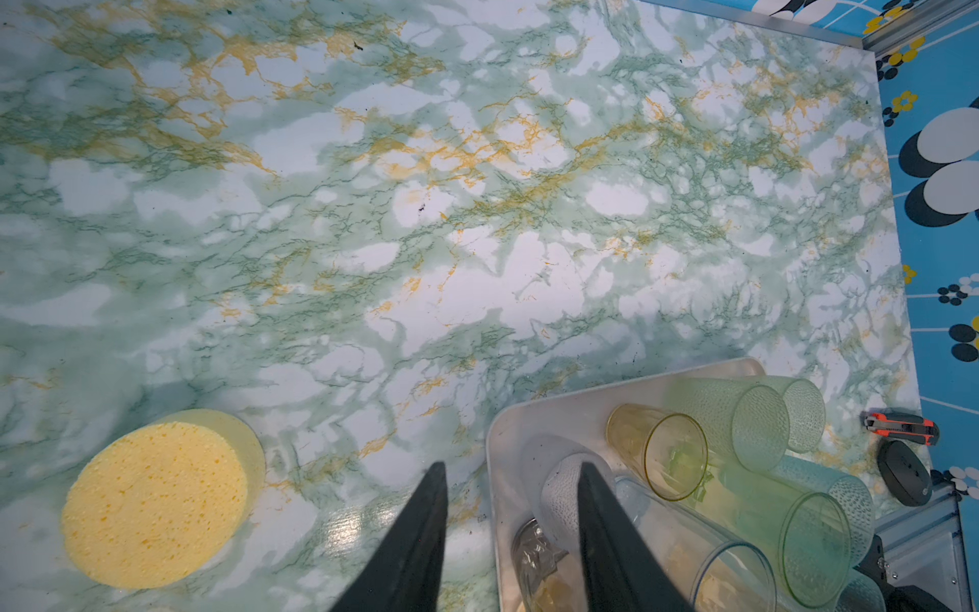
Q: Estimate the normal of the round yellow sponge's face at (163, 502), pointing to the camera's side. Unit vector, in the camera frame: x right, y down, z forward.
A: x=0.26, y=-0.02, z=-0.96
